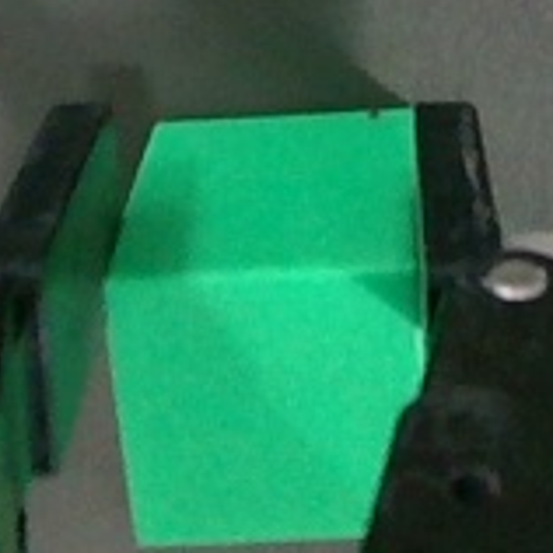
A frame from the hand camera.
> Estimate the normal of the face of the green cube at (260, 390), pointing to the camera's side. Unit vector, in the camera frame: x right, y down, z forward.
x=-0.06, y=0.53, z=-0.85
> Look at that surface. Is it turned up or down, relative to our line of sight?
Down.
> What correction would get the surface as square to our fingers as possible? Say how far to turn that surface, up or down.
Turn it up by 5°.
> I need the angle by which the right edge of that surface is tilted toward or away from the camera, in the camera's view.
Toward by 5°.
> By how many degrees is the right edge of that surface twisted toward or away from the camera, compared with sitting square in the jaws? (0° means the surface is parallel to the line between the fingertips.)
Toward by 1°.
